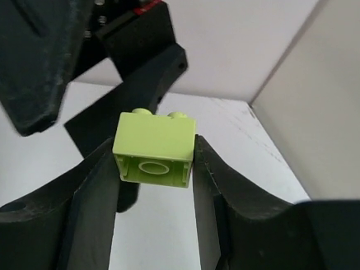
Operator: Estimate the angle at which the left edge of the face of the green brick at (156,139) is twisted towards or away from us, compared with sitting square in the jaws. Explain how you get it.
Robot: Normal (right, down, forward): [0.05, -0.48, -0.88]
Line between the fingertips: [1.00, -0.01, 0.03]
Result: Towards us by 2°
